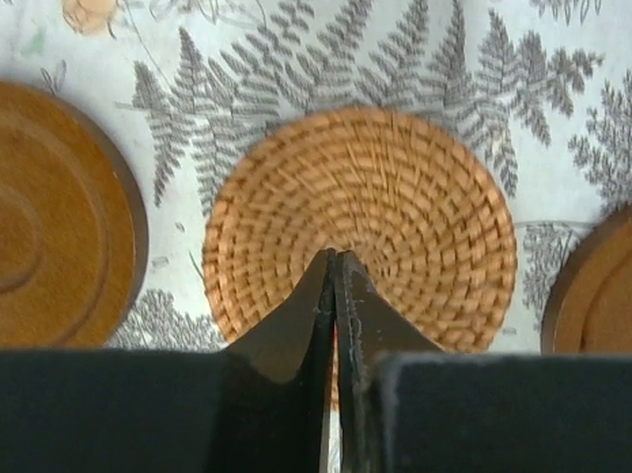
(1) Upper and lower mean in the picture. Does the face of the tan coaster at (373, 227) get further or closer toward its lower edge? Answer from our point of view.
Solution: Further
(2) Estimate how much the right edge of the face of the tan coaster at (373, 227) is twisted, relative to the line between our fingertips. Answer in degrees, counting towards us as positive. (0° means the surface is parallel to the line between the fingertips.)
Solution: 2
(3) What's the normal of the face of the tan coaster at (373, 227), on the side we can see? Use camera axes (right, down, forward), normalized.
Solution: [-0.09, 0.18, -0.98]
